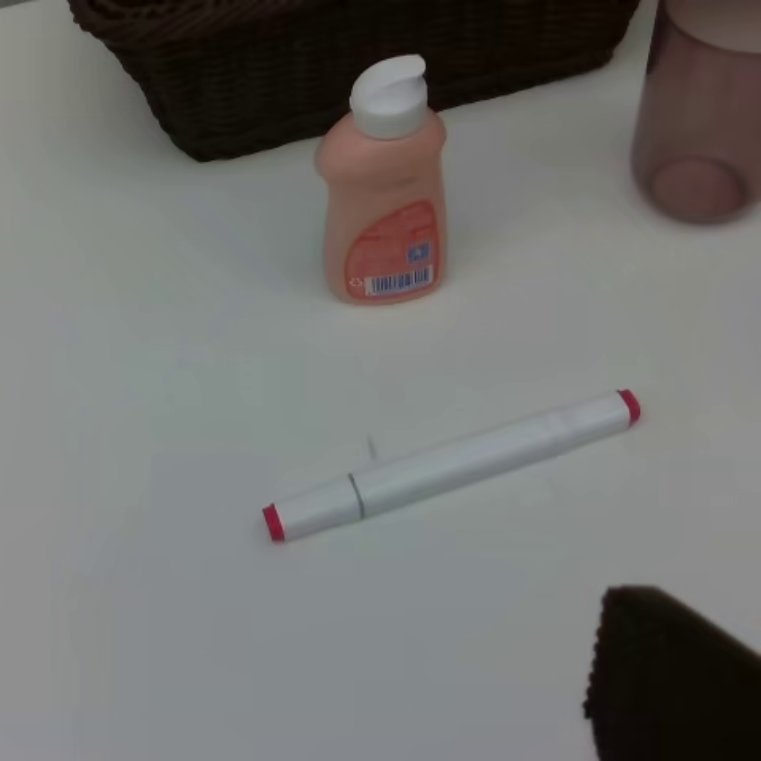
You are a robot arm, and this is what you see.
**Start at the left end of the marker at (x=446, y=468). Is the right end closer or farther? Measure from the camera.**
Farther.

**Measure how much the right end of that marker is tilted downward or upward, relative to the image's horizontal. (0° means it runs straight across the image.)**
Upward by 18 degrees.

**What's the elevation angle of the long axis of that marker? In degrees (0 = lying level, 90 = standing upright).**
0 degrees.

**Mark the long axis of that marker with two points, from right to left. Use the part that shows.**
(x=639, y=405) and (x=268, y=527)

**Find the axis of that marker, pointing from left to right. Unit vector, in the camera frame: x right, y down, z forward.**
x=0.93, y=-0.30, z=0.22

